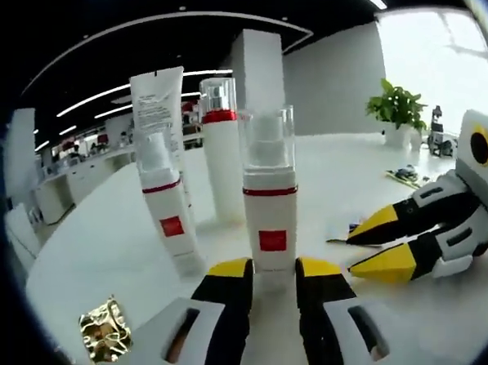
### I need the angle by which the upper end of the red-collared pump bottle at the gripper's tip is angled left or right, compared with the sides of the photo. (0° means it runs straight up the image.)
3° left

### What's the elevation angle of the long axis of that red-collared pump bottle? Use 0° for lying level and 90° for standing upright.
86°

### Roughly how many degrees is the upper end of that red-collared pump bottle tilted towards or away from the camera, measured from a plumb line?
4° away from the camera

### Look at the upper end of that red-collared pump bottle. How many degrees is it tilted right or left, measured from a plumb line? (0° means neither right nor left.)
0°

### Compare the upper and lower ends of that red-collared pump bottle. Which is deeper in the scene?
the lower end

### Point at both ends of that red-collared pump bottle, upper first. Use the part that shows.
(266, 108) and (275, 288)

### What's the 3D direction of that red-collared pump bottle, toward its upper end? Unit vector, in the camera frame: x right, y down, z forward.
x=-0.09, y=-0.96, z=-0.28

